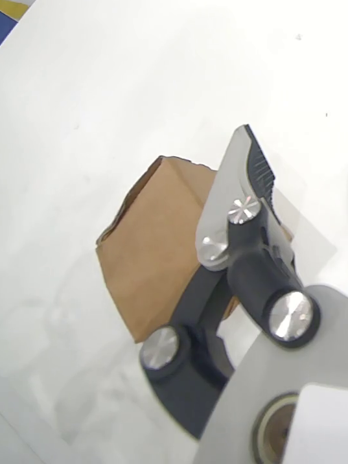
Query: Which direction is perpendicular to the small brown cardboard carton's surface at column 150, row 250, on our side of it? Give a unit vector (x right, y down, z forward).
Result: (-0.68, -0.04, -0.74)
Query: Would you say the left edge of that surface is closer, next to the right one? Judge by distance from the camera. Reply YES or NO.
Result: NO
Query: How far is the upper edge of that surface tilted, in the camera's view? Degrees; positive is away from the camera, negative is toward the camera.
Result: 1
